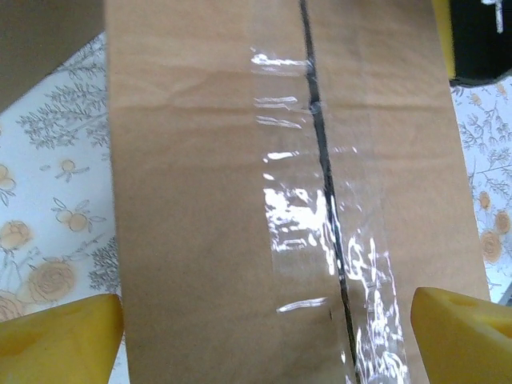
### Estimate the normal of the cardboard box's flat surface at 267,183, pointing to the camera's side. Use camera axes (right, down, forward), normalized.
[0.34, -0.16, -0.93]

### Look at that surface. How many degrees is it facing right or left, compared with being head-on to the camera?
Right by 23 deg

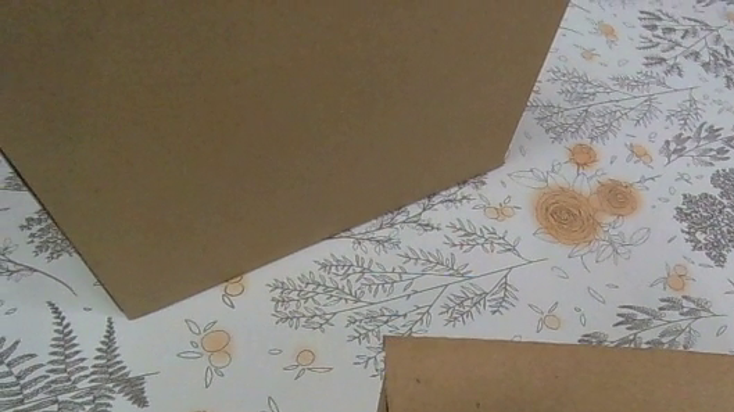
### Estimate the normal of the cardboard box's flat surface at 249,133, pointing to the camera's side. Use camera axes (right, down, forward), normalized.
[0.50, 0.72, -0.49]

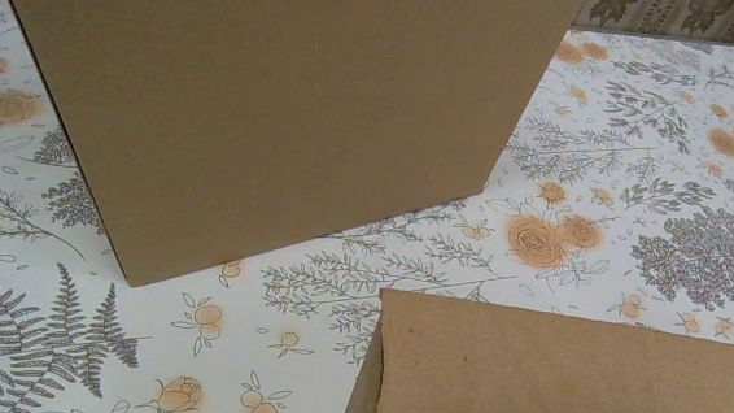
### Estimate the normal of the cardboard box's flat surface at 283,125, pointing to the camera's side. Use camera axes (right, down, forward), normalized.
[0.44, 0.73, -0.52]

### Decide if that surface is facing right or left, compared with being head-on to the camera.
Right

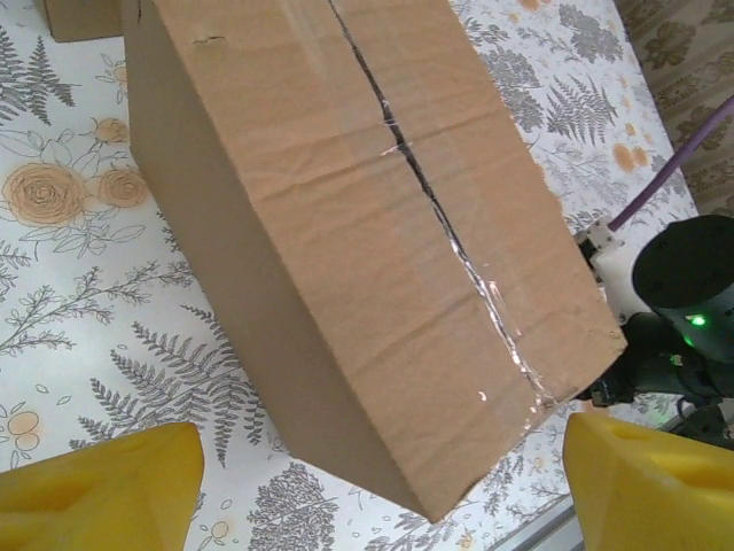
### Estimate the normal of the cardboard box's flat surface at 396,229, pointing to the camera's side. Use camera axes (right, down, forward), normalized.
[0.42, -0.22, -0.88]

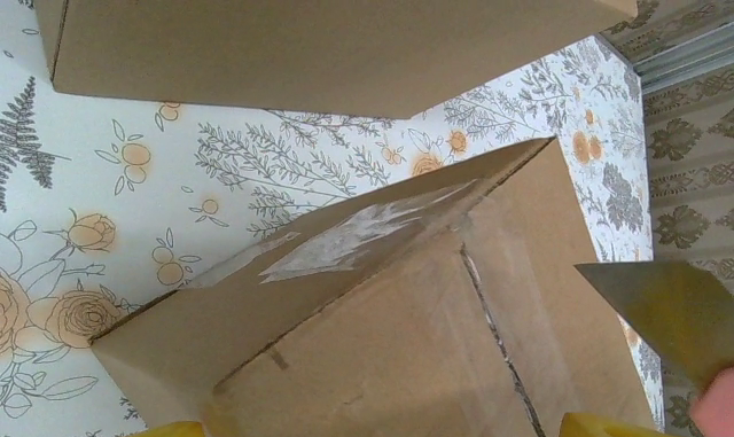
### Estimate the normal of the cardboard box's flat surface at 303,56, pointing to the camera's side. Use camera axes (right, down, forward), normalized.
[0.16, 0.99, -0.06]

